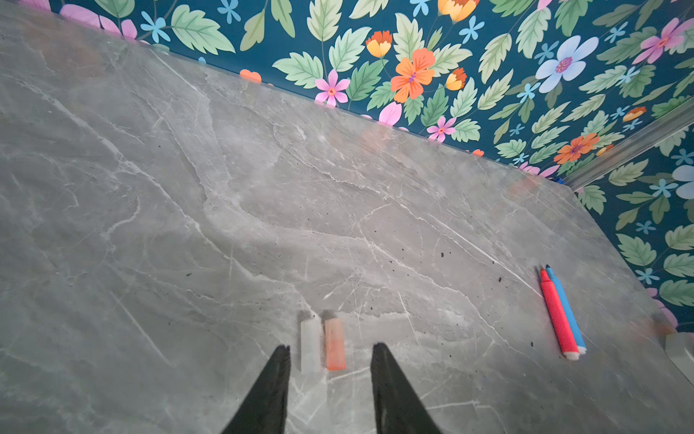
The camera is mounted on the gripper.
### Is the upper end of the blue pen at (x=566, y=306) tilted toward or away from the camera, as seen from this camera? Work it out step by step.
Ends: upper (x=549, y=264); lower (x=585, y=354)
Axis, lower to upper (right, down, forward): x=0.18, y=-0.72, z=0.67
Result: Away

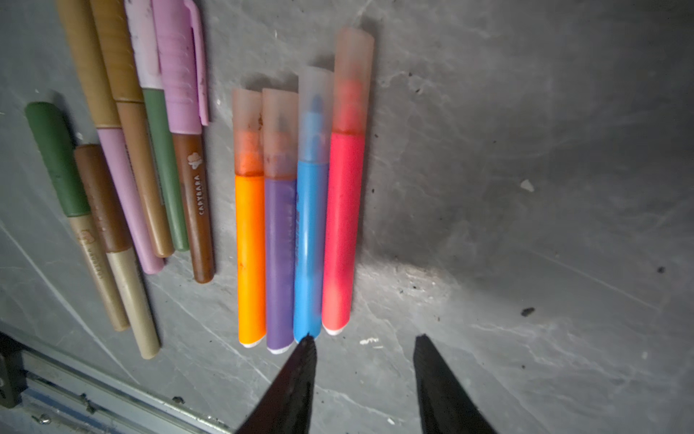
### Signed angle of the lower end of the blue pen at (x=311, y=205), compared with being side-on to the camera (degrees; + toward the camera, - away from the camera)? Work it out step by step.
Ends: lower (x=306, y=341); upper (x=317, y=67)
Axis, upper to lower (right, down, forward): x=-0.08, y=0.96, z=0.29
Result: -18

